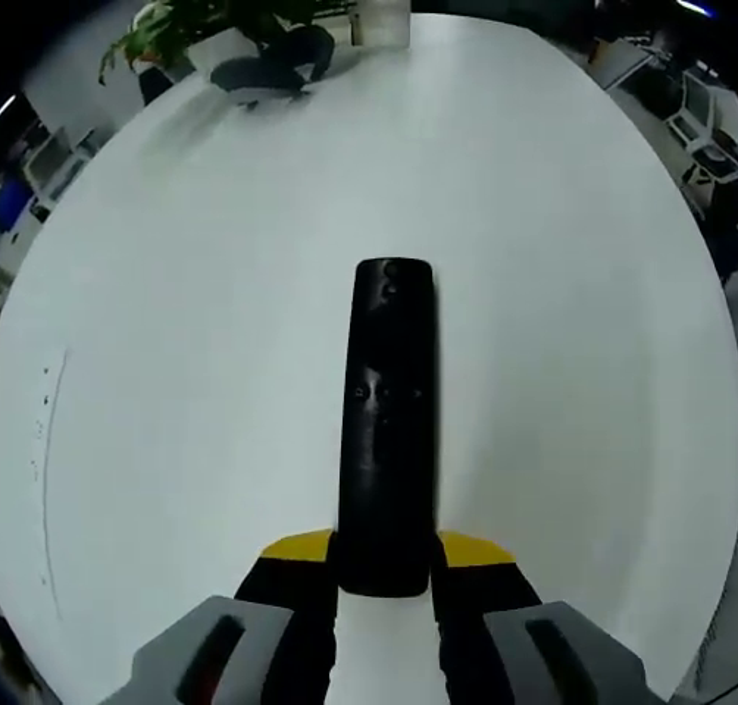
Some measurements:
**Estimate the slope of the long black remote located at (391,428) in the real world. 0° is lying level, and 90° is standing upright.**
1°

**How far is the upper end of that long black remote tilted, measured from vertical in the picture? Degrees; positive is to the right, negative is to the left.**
2

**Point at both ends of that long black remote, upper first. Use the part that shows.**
(396,258) and (385,596)

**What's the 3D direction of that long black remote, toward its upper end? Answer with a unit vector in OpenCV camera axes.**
x=0.05, y=-0.95, z=0.31

